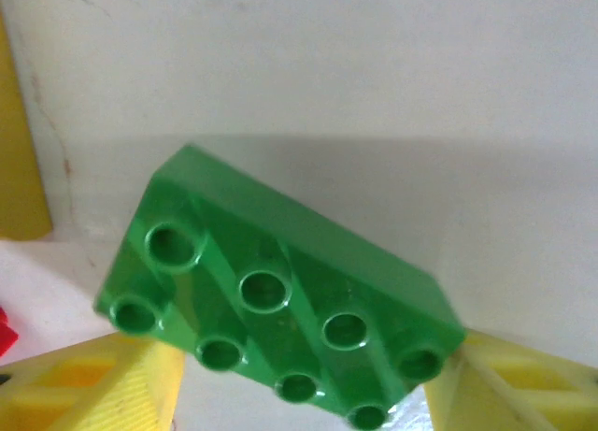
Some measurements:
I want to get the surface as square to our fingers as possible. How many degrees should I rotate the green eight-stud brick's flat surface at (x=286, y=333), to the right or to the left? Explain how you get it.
Normal (right, down, forward): (0.02, 0.41, -0.91)
Fingers: (0.01, -0.47, 0.88)
Result: turn it to the left by 2 deg

